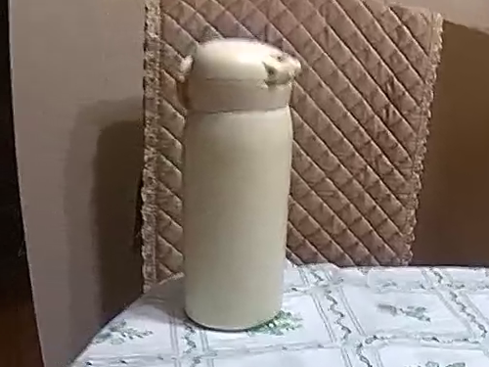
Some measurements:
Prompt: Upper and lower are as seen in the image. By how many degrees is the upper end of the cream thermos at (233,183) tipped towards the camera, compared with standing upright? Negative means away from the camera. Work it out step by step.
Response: Ends: upper (236,38); lower (235,330)
Axis, lower to upper (right, down, forward): x=-0.01, y=-0.95, z=-0.31
Up: x=0.02, y=-0.95, z=-0.31
Result: 0

